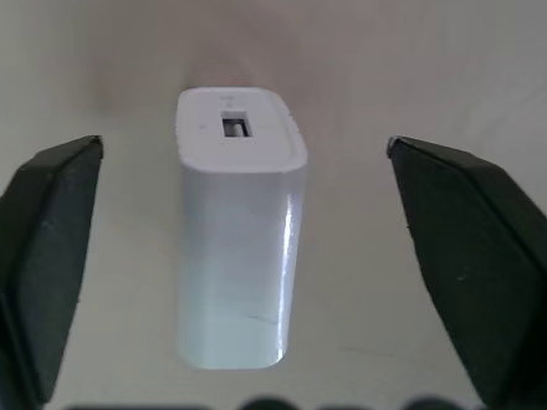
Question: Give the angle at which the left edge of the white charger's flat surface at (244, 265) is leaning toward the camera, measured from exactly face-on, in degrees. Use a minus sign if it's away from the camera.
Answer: 7

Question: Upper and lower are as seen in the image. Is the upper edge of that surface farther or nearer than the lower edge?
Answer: nearer

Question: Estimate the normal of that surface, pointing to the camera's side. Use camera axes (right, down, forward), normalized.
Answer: (0.15, 0.52, -0.84)

